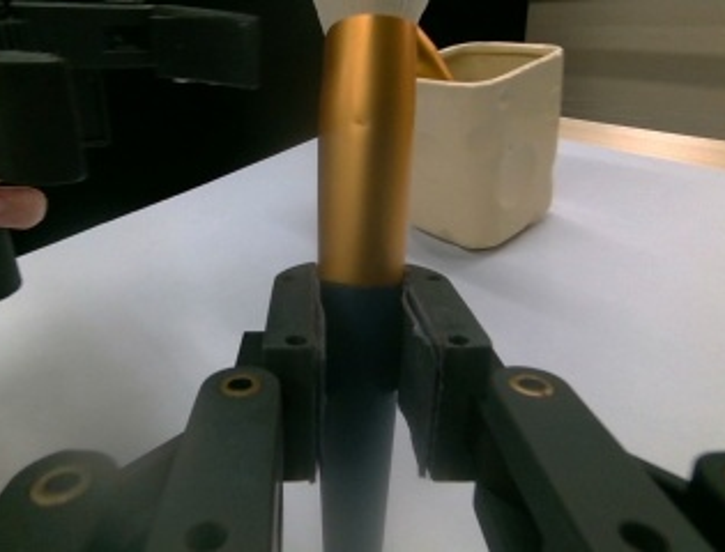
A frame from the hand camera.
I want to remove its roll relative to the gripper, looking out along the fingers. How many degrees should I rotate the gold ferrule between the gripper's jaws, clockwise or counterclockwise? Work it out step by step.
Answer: Ends: upper column 370, row 14; lower column 361, row 286
Axis, lower to upper (right, down, forward): (0.03, -0.98, -0.20)
Fingers: (-0.10, -0.31, 0.95)
Result: turn it CCW by 1 deg
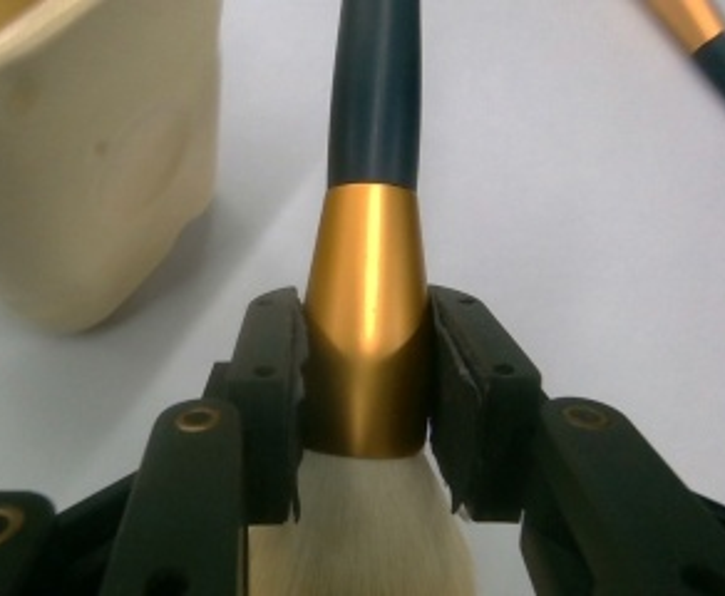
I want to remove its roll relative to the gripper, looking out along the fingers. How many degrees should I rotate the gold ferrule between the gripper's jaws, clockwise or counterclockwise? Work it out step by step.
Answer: Ends: upper column 364, row 184; lower column 371, row 458
Axis, lower to upper (right, down, forward): (-0.03, -1.00, 0.04)
Fingers: (-0.09, -0.30, 0.95)
Result: turn it CW by 1 deg
